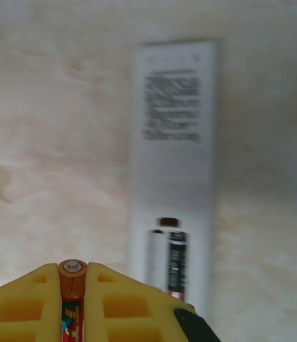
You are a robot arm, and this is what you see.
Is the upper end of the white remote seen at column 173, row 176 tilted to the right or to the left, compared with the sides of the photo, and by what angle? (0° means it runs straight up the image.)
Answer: 2° right
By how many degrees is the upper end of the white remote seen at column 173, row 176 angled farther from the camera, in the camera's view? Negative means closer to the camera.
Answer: 3
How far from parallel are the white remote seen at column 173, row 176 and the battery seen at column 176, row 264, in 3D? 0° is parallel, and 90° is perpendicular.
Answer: 1°
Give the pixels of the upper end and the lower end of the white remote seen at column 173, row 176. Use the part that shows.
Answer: column 177, row 41 and column 167, row 311
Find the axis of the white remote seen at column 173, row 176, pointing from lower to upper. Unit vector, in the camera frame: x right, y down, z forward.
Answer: x=0.04, y=-1.00, z=0.05
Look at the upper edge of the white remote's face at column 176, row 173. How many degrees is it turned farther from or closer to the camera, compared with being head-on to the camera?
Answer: 3° farther
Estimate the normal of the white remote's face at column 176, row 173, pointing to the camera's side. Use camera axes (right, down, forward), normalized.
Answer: x=-0.01, y=-0.06, z=-1.00
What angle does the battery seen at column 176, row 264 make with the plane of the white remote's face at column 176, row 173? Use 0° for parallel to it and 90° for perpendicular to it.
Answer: 0°
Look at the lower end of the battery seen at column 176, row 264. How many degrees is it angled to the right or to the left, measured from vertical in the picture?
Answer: 3° left
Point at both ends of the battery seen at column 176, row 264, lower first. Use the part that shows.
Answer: column 174, row 299 and column 178, row 231
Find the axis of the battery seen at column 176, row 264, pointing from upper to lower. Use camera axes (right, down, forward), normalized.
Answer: x=-0.05, y=1.00, z=-0.07
